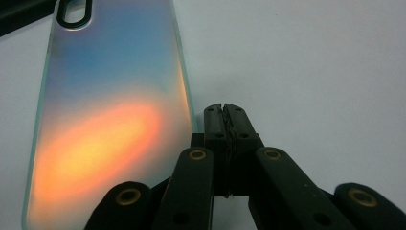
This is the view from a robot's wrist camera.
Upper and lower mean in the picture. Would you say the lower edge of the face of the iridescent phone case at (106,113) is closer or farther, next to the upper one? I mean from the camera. Closer
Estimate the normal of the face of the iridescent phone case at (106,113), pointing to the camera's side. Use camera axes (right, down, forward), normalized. [0.10, -0.40, -0.91]
